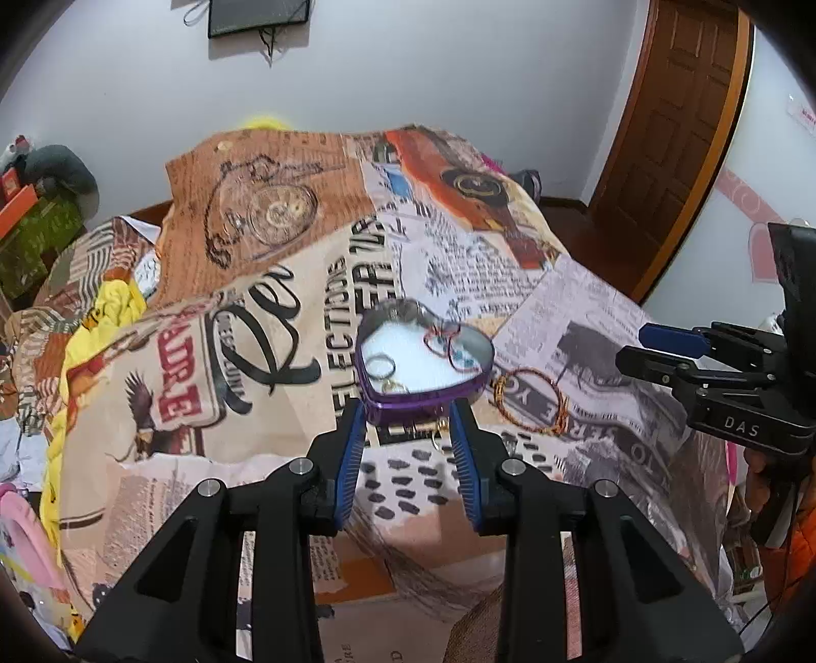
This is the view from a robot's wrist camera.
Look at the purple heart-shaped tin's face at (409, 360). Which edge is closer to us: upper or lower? the lower edge
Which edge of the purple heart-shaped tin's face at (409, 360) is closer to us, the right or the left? the left edge
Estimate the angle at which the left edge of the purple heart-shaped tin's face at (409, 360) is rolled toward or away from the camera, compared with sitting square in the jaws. toward the camera by 6°
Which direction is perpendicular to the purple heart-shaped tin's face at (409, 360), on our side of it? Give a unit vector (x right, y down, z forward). [0.12, -0.76, -0.64]
